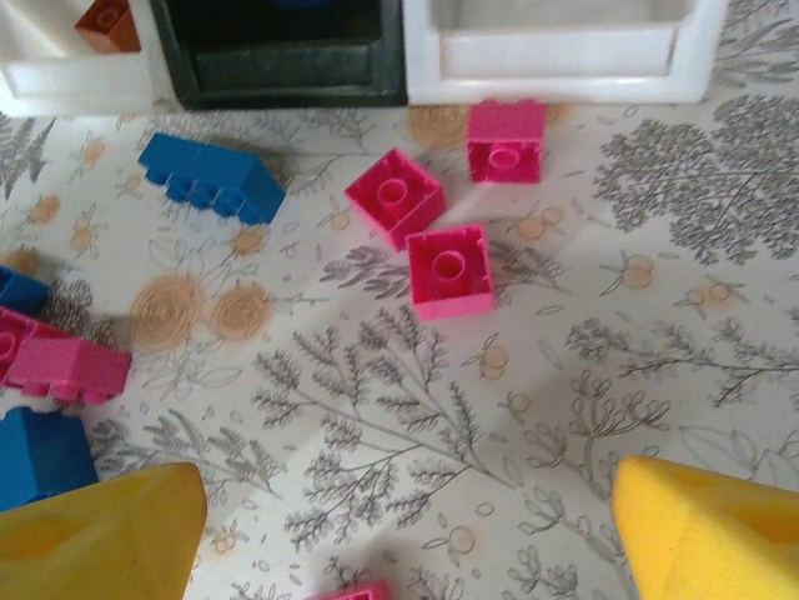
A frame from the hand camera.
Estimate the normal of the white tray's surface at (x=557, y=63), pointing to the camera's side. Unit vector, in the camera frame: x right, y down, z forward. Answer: [-0.23, 0.38, -0.89]
